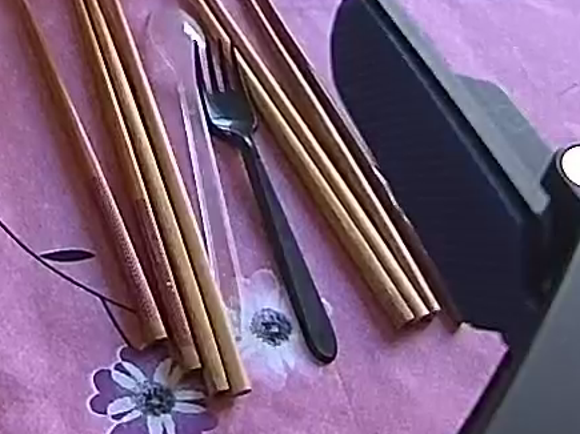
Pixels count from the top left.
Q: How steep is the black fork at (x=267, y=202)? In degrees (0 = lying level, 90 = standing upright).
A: 1°
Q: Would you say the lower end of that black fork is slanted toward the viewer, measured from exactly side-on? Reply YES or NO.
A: YES
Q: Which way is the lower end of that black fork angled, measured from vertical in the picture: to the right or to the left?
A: right
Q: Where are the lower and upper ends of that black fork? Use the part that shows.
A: (x=329, y=362) and (x=202, y=40)
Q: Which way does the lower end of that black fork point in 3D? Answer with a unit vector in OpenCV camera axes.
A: x=0.36, y=0.85, z=-0.37
